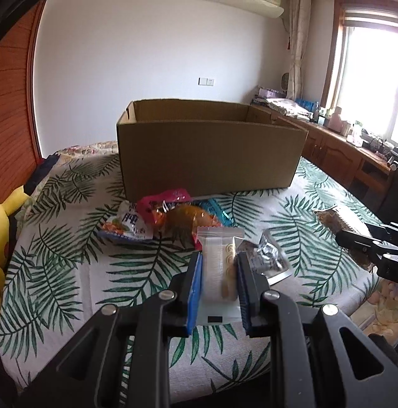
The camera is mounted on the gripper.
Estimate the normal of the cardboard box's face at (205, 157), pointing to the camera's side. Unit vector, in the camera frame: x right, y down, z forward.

x=0.26, y=0.63, z=-0.73

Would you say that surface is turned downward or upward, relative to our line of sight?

downward

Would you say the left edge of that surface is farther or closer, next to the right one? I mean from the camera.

closer

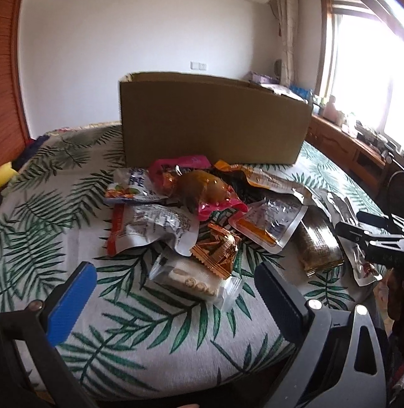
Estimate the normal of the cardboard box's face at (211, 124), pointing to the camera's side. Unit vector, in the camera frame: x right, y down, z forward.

x=0.28, y=0.69, z=-0.66

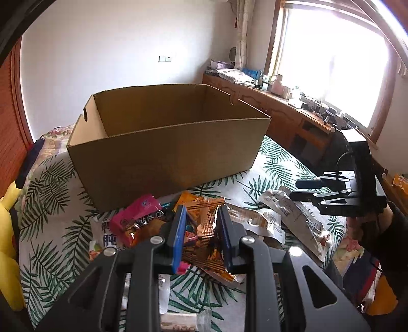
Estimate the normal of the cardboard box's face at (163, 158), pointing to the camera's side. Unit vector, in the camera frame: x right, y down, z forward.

x=0.48, y=0.65, z=-0.59

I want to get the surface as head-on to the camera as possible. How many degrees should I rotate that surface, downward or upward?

turn it 40° upward

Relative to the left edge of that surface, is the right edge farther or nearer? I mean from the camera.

farther

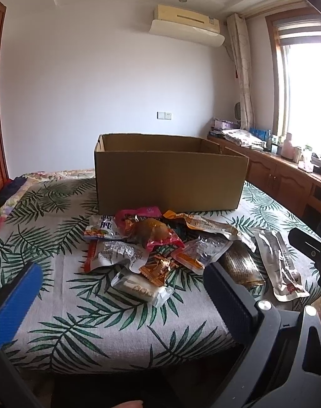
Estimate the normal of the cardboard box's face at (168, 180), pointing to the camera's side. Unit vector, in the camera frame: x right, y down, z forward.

x=0.24, y=0.50, z=-0.83

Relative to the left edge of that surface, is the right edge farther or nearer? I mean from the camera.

farther

